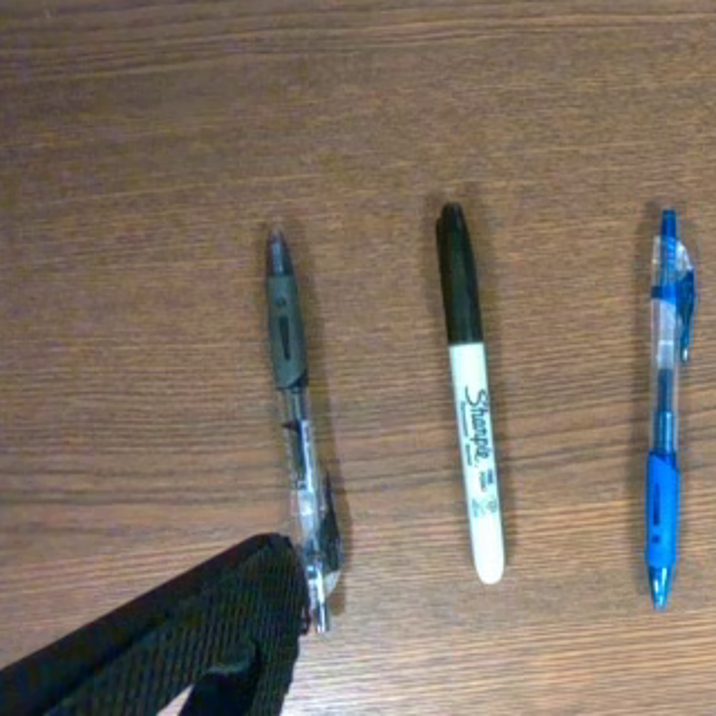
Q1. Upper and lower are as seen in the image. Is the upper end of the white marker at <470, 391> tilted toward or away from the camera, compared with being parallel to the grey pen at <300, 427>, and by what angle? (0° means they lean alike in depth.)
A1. 0 deg.

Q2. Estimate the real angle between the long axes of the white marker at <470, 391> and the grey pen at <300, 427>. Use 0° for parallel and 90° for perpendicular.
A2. 2 deg.

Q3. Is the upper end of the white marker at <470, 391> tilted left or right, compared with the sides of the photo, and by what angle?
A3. Left by 6 deg.

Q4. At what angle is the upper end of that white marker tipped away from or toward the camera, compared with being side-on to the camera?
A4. Toward the camera by 4 deg.

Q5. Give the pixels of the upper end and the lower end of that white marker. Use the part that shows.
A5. <450, 204> and <492, 583>

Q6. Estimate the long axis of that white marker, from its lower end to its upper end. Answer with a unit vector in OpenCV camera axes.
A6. [-0.11, -0.99, 0.00]

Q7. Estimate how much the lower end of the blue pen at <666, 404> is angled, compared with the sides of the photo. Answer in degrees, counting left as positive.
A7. 3

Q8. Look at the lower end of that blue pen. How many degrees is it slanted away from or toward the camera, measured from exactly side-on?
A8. Away from the camera by 3 deg.

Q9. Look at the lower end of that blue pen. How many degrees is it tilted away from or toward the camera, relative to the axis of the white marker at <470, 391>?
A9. Toward the camera by 3 deg.

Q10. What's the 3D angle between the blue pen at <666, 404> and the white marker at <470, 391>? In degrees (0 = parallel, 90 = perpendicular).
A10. 10 deg.

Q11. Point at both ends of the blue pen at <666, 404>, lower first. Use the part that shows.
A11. <656, 609> and <676, 211>

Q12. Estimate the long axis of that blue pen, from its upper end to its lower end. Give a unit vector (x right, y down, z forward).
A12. [-0.06, 1.00, 0.01]

